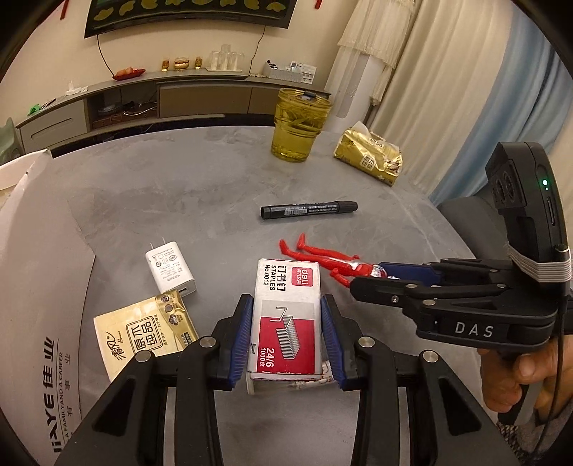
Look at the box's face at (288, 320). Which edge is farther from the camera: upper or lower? Upper.
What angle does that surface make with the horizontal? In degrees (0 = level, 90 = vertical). 8°.
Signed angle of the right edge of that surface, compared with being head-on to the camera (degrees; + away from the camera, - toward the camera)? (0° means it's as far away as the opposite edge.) 7
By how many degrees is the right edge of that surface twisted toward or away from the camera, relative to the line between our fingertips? Away by 6°.
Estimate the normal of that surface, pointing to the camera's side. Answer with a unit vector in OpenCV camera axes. [0.11, -0.62, -0.77]
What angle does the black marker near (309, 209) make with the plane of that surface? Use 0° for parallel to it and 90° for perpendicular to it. 7°.
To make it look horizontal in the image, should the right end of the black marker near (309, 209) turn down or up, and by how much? Turn it down by 5°.
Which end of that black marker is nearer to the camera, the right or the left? Left.
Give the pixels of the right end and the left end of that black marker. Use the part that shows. (357, 205) and (260, 214)
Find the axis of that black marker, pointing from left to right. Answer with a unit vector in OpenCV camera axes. [0.91, -0.13, 0.40]
